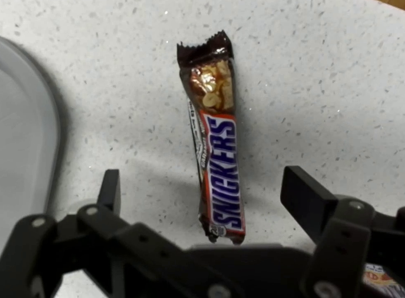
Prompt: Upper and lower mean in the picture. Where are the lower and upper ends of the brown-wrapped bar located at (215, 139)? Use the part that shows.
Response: (226, 244) and (203, 34)

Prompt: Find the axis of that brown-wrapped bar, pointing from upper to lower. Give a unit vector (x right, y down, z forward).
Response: x=0.11, y=0.94, z=0.33

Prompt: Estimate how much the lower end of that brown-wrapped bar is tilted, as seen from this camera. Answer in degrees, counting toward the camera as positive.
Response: -20

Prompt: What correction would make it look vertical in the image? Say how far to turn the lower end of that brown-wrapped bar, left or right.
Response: Turn it 6 degrees left

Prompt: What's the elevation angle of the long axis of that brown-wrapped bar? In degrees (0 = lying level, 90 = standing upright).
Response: 4 degrees

